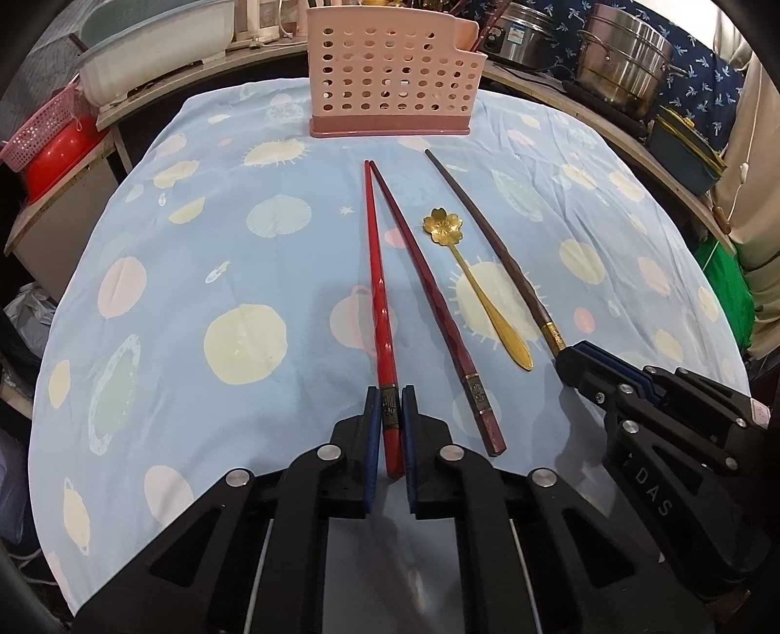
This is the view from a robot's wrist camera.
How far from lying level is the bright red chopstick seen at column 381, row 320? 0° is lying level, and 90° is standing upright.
2°
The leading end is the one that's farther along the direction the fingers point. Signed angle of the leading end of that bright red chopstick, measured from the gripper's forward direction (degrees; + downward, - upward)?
-41
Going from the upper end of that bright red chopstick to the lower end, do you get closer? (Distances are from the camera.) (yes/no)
yes
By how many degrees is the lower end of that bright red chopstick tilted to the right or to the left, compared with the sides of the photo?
6° right
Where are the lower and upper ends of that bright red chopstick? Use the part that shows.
column 398, row 479 and column 367, row 161
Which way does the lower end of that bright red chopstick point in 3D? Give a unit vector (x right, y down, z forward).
x=0.10, y=0.83, z=-0.55
